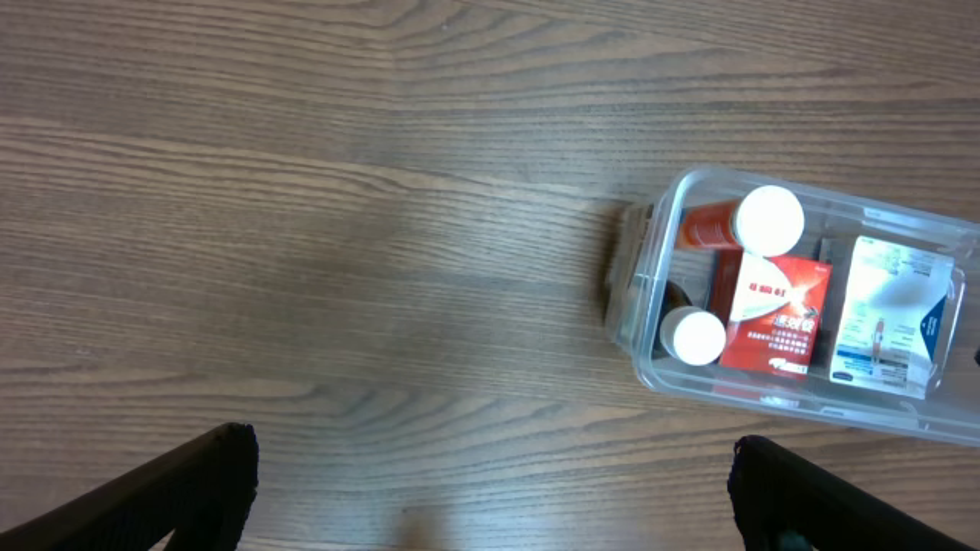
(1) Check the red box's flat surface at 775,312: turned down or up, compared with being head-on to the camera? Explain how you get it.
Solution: Normal (right, down, forward): [0.07, 0.09, -0.99]
Result: down
